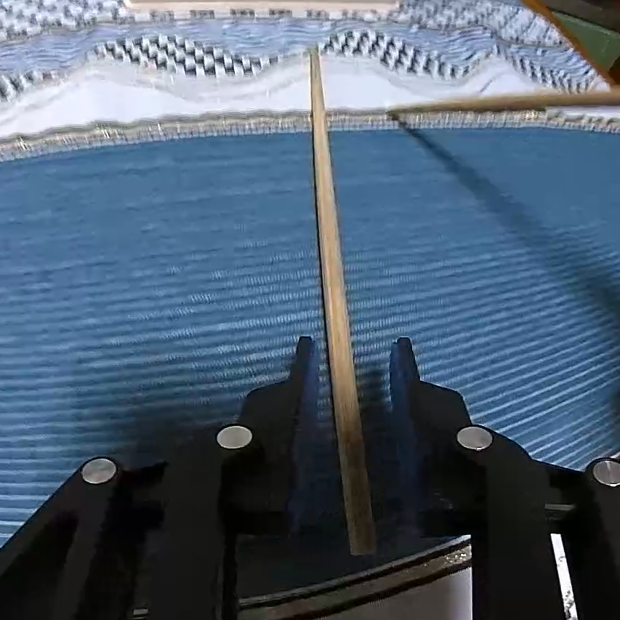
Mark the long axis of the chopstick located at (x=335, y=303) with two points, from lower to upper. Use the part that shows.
(x=363, y=554) and (x=313, y=48)
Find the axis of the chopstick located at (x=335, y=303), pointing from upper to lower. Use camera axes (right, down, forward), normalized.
[0.06, 0.91, -0.41]
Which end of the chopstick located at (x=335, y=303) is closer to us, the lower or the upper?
Lower
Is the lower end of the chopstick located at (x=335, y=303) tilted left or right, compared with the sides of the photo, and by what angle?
6° right
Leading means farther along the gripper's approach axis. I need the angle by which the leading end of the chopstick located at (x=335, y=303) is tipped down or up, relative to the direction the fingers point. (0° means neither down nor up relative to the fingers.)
42° up
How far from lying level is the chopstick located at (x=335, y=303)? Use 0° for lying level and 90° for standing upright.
0°
